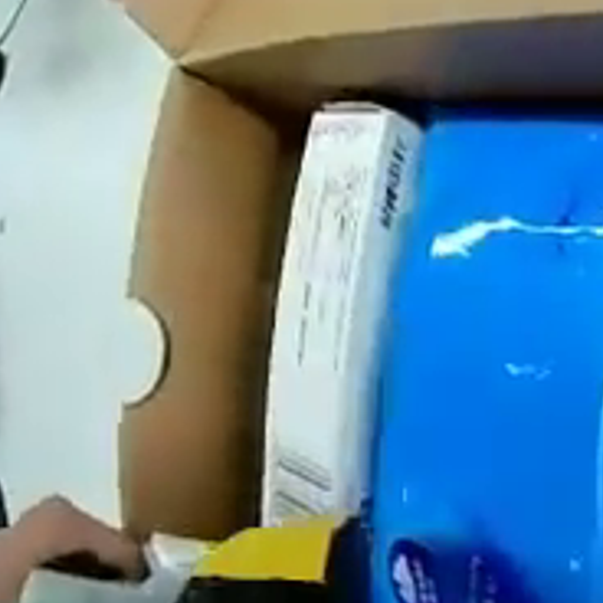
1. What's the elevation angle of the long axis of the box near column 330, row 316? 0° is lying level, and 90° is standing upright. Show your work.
Ends: lower column 314, row 530; upper column 368, row 104
Axis, upper to lower (right, down, forward): [-0.15, 0.98, 0.10]
Up: [-0.76, -0.09, -0.65]
Result: 3 deg
